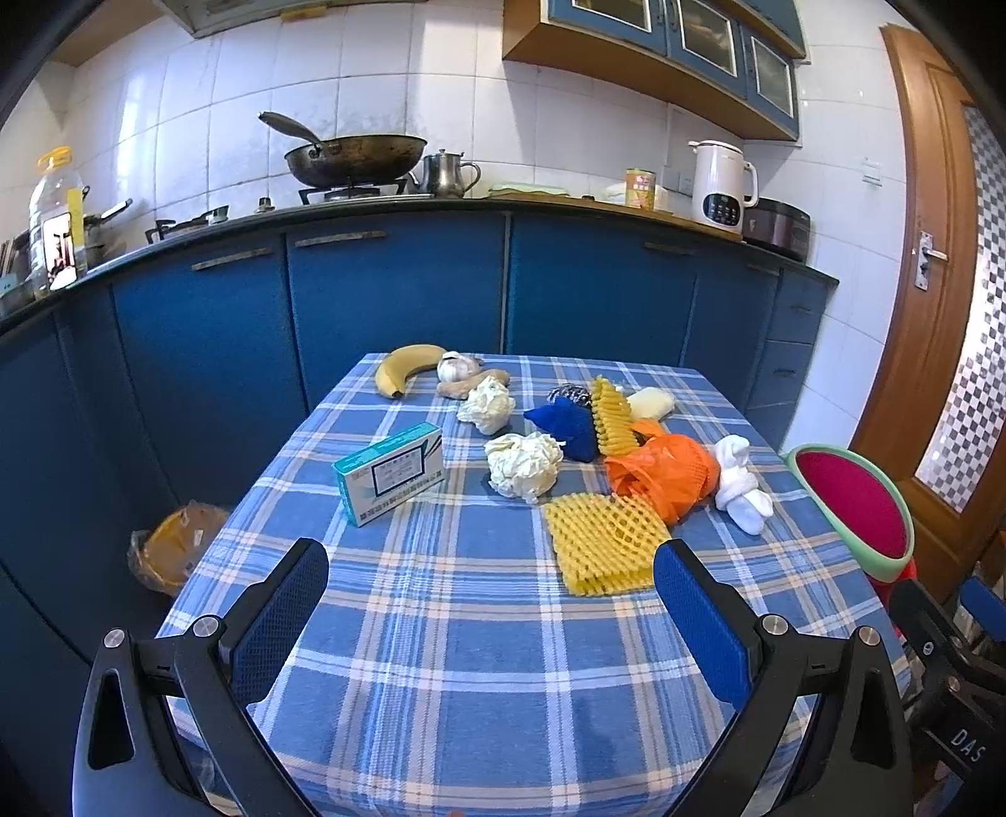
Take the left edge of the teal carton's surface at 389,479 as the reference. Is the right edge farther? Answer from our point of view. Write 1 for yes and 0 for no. 1
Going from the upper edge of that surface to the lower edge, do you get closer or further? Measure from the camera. Further.
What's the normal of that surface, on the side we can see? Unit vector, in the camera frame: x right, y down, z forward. (0.76, 0.29, -0.58)
